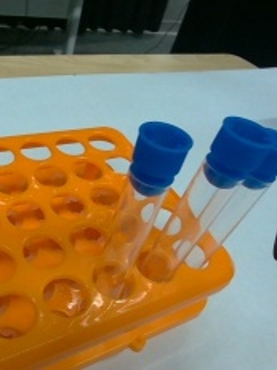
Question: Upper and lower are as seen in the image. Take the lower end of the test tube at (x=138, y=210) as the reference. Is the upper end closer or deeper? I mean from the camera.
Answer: Closer.

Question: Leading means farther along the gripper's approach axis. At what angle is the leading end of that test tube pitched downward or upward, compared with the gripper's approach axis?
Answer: 65° down.

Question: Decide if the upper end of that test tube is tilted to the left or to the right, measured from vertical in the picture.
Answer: Right.

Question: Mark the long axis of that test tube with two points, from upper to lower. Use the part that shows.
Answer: (x=171, y=125) and (x=105, y=295)

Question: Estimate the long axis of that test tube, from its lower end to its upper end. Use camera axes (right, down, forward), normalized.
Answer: (0.25, -0.71, -0.66)

